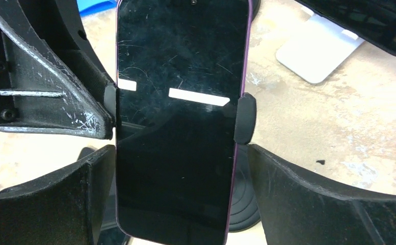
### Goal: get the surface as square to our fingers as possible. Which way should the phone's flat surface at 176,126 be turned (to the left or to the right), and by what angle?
Turn it 15 degrees to the right.

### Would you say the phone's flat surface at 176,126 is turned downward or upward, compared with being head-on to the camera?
Downward.

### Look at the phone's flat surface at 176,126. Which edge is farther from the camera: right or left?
The left edge.

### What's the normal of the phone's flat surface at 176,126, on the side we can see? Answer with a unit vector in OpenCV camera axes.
(-0.14, 0.18, -0.97)

